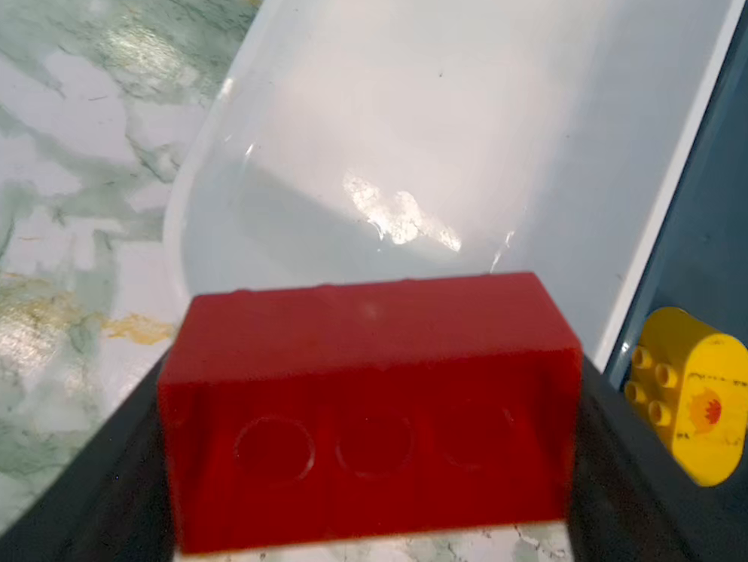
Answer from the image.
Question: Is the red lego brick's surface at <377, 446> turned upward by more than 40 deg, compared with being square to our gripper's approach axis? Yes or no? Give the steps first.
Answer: Normal (right, down, forward): [0.07, 0.42, -0.91]
Fingers: [-0.02, -0.73, 0.68]
Result: no

